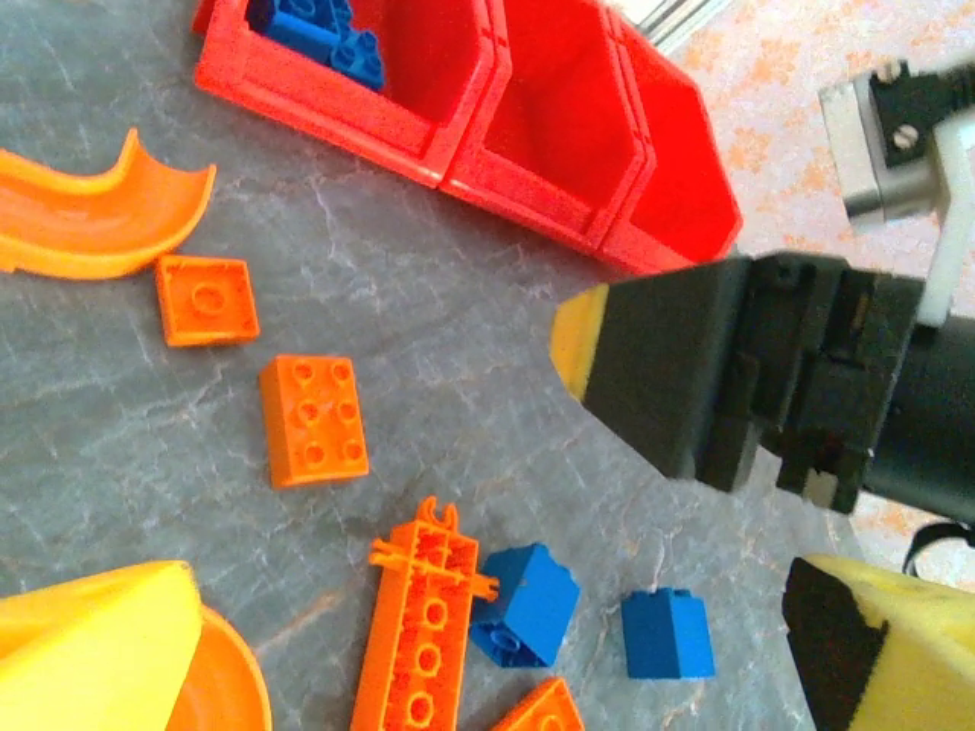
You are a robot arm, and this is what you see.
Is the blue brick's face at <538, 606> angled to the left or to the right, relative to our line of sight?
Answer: To the right.
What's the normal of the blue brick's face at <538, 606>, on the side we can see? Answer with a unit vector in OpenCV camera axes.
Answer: x=0.64, y=-0.35, z=-0.68
